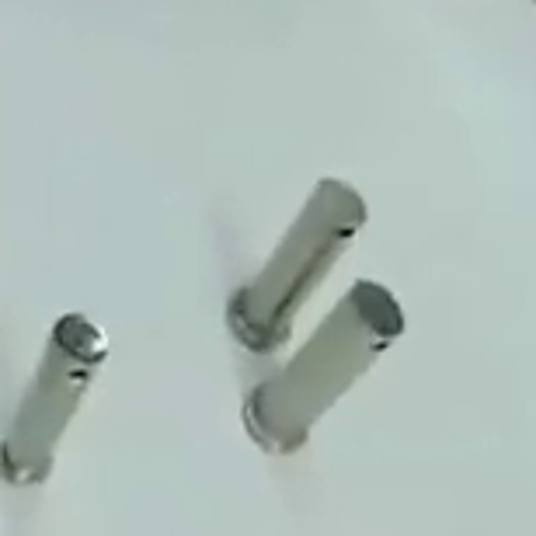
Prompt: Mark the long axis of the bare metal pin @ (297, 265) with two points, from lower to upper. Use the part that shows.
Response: (239, 340) and (352, 188)

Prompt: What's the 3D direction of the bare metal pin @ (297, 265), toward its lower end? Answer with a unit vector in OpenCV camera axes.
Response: [-0.48, 0.63, 0.62]

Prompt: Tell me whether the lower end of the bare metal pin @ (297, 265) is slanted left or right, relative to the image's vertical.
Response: left

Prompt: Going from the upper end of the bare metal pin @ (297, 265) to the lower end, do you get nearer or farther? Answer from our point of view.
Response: farther

